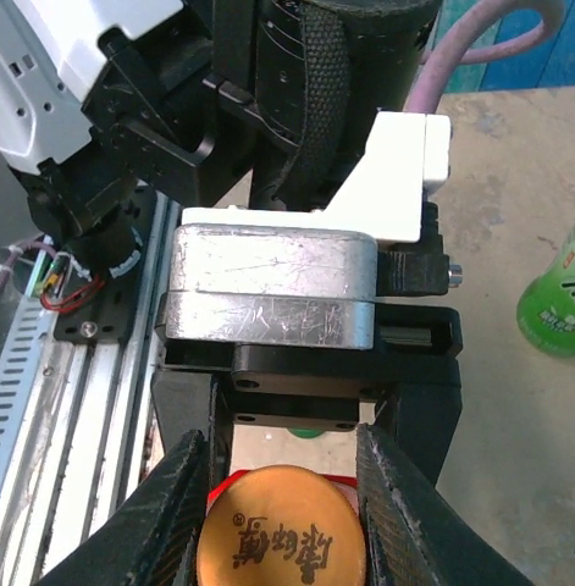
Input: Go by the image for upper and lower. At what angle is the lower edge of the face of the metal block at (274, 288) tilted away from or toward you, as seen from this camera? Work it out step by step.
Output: Normal (right, down, forward): (-0.04, -0.10, -0.99)
Result: 6 deg toward me.
